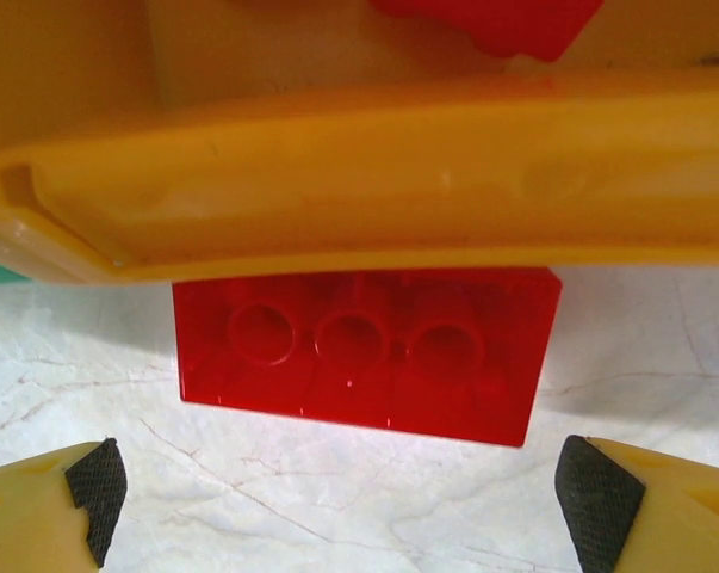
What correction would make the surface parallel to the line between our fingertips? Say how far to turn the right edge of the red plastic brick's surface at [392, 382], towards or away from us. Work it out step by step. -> Normal (right, down, forward): [-0.07, 0.13, -0.99]
Line between the fingertips: [1.00, -0.01, 0.05]
Result: Turn it 7° away from us.
